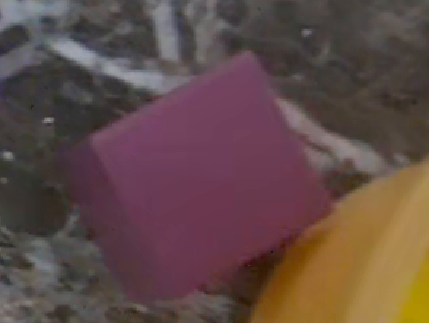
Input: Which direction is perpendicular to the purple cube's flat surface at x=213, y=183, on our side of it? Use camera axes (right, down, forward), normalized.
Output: (0.32, -0.12, -0.94)
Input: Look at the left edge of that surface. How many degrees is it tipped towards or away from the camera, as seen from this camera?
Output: 19 degrees towards
